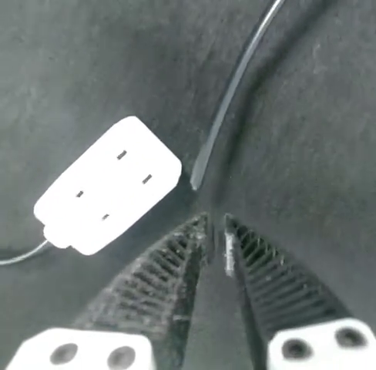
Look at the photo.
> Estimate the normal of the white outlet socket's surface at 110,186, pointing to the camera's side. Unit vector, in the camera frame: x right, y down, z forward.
(-0.14, 0.09, -0.99)
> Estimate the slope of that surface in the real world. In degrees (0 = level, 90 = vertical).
7 deg
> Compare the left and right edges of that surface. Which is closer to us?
right
